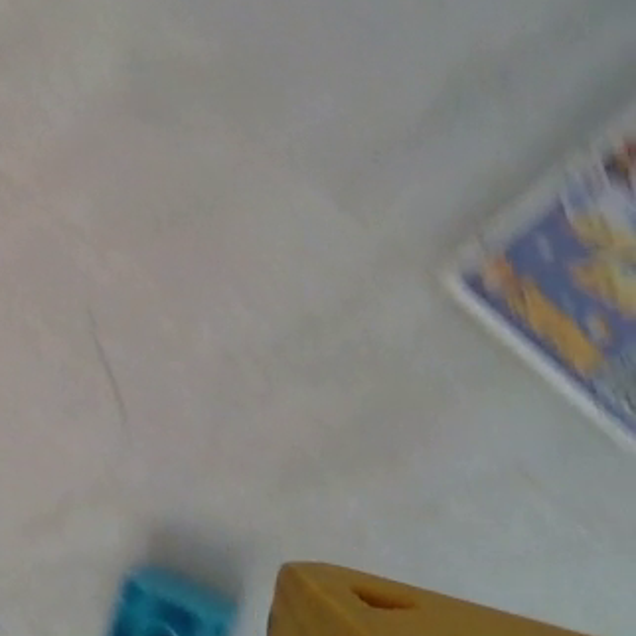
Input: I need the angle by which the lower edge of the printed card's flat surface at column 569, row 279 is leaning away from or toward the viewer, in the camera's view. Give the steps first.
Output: Normal (right, down, forward): [-0.04, -0.08, -1.00]
Result: toward by 7°
